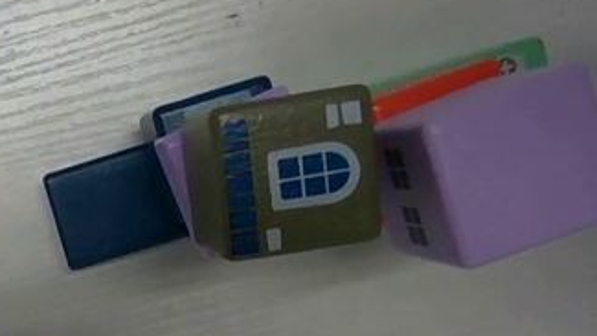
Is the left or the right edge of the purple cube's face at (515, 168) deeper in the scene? right
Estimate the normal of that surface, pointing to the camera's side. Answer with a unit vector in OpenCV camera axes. (0.29, -0.02, -0.96)
